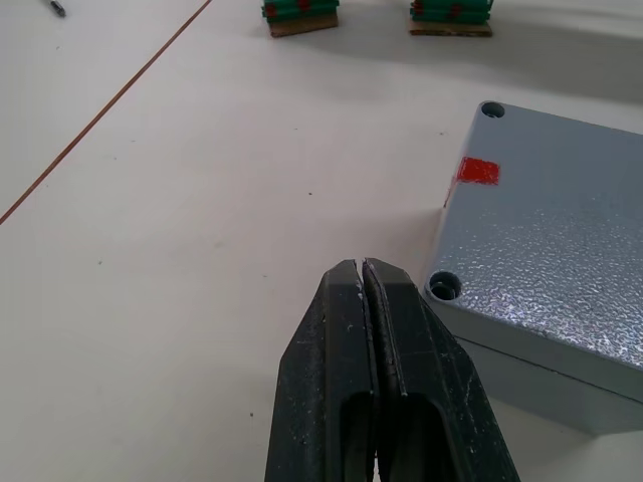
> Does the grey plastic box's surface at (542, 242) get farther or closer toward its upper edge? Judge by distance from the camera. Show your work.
Normal (right, down, forward): [-0.04, -0.54, -0.84]
Result: Farther
